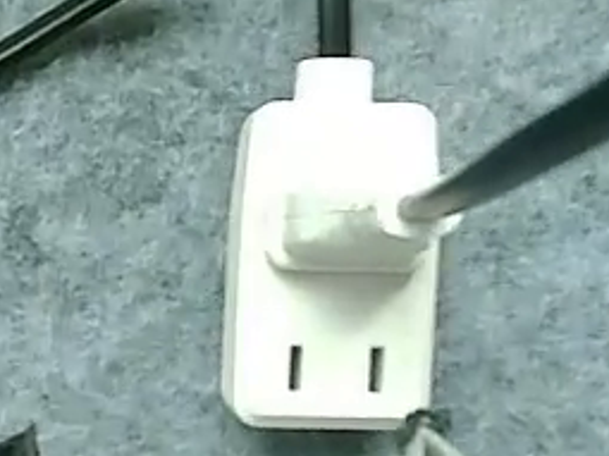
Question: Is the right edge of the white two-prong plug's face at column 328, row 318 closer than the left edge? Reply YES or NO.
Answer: NO

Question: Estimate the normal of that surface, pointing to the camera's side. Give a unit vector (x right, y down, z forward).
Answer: x=0.17, y=0.00, z=-0.99

